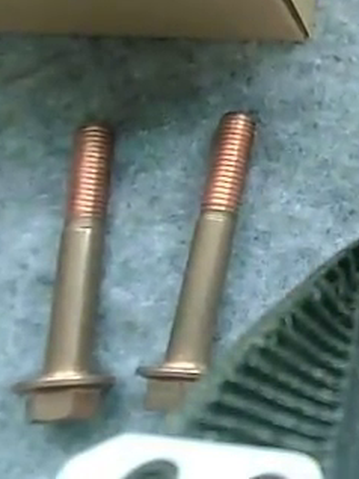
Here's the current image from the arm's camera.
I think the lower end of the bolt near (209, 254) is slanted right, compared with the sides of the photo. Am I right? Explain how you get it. Ends: lower (176, 412); upper (240, 112)
Result: no
